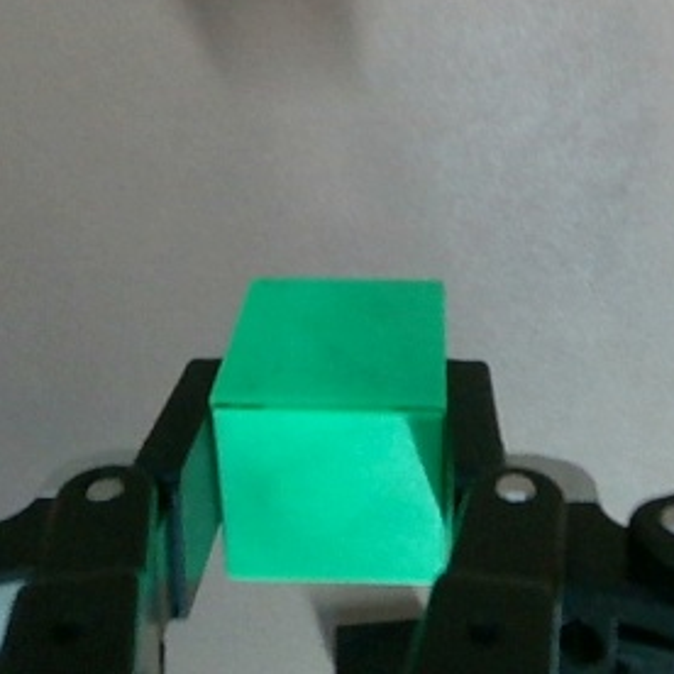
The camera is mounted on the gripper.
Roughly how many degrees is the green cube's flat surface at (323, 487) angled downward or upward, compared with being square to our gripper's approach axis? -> down by 12°
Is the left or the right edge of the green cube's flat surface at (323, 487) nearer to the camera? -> right
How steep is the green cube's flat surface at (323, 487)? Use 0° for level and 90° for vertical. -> 10°
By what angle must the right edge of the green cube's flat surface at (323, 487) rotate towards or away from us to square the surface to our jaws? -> turn it away from us by 4°
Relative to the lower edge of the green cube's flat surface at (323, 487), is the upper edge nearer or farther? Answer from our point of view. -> nearer
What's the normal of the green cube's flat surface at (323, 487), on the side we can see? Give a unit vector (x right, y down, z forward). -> (-0.13, 0.51, -0.85)
